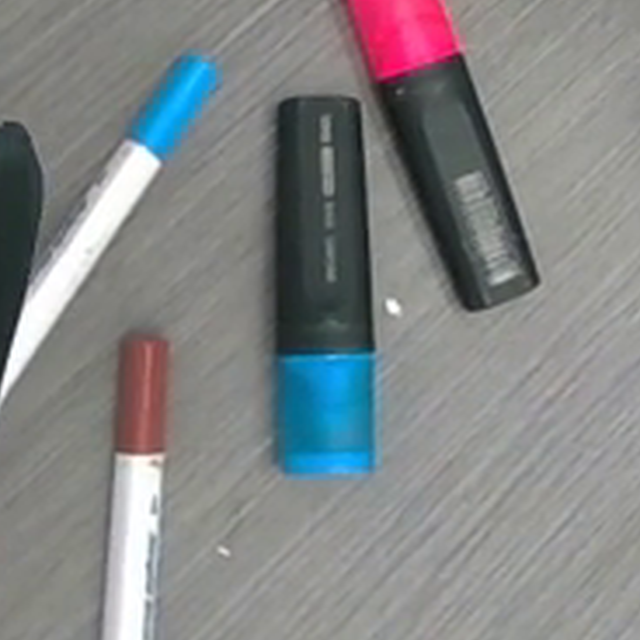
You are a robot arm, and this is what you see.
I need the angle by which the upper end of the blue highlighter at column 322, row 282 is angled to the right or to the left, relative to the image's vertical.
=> to the left by 1 degree
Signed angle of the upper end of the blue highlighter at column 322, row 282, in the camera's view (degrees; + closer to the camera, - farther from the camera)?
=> -4
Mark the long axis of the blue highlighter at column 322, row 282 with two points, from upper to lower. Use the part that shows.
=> column 318, row 98 and column 327, row 477
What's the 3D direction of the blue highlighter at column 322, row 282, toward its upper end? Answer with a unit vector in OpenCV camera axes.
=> [-0.04, -1.00, 0.05]
